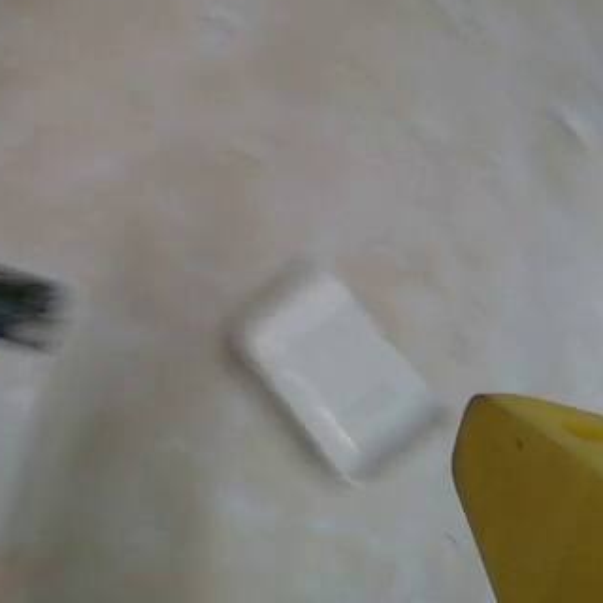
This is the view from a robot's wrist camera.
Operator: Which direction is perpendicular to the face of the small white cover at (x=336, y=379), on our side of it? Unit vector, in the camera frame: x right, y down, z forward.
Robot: x=0.05, y=-0.15, z=-0.99
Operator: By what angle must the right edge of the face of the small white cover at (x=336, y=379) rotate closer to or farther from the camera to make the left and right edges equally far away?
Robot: turn it 5 deg closer to the camera
